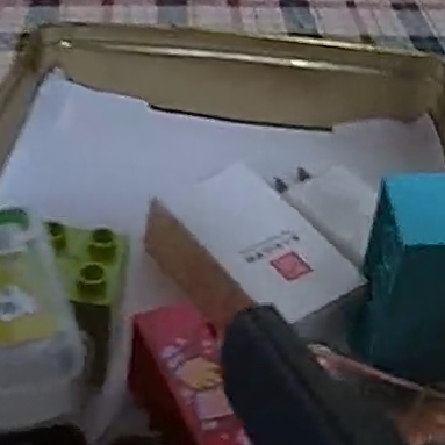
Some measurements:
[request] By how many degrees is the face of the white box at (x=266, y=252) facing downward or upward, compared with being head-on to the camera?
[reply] Upward by 47 deg.
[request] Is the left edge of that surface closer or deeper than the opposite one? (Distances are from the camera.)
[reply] Closer.
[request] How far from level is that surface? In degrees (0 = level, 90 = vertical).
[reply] 2 deg.
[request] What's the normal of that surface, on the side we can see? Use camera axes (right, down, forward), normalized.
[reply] [0.07, -0.75, -0.66]
